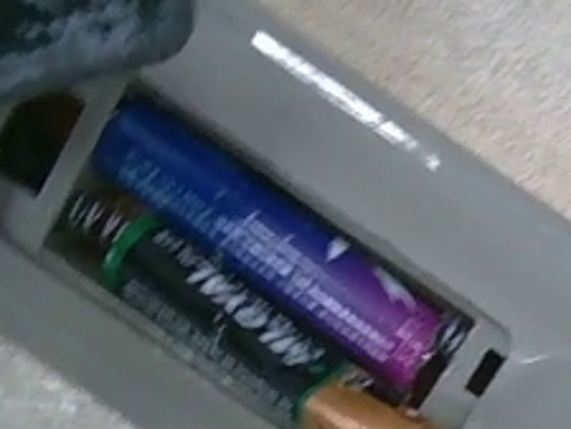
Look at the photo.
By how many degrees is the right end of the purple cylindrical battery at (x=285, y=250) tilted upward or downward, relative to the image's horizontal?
37 deg down
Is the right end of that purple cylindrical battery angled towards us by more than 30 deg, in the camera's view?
nope
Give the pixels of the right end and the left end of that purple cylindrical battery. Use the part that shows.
(x=442, y=369) and (x=111, y=119)
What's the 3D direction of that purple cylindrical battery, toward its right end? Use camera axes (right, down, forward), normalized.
[0.78, 0.57, -0.25]
